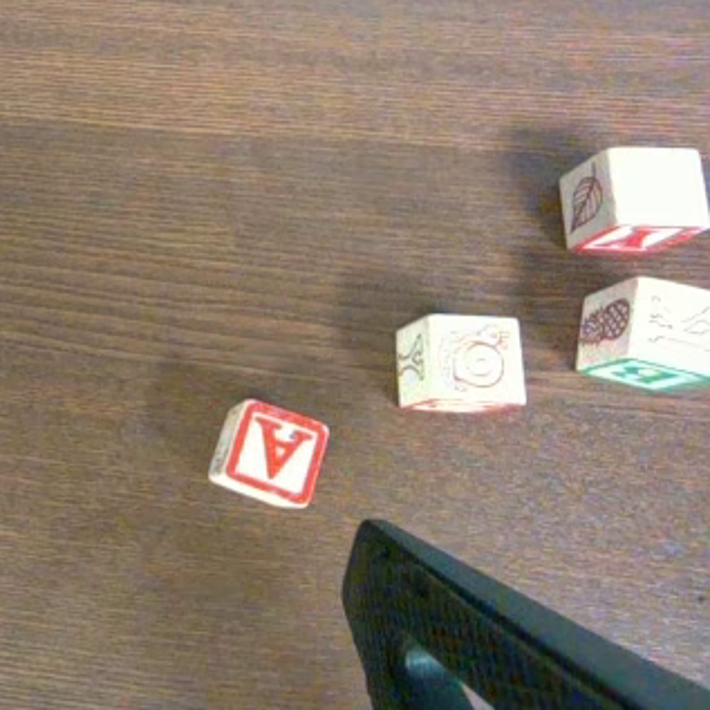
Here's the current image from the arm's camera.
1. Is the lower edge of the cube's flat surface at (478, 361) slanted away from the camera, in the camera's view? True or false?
false
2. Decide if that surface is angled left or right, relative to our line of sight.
right
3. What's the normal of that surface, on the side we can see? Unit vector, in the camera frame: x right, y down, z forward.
(0.31, -0.24, -0.92)
